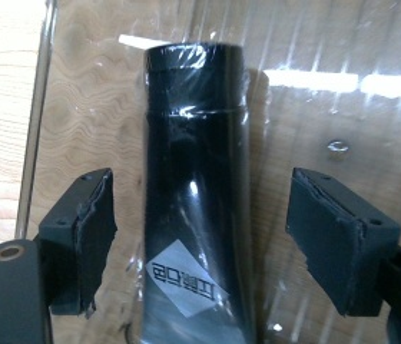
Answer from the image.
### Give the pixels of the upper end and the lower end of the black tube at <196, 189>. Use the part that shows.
<192, 44> and <200, 343>

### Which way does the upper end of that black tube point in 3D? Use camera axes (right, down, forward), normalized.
(-0.02, -0.98, -0.21)

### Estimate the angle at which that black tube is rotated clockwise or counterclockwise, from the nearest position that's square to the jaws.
3 degrees counterclockwise

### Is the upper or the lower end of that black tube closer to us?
Upper

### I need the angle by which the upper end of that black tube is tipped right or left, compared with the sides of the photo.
2 degrees left

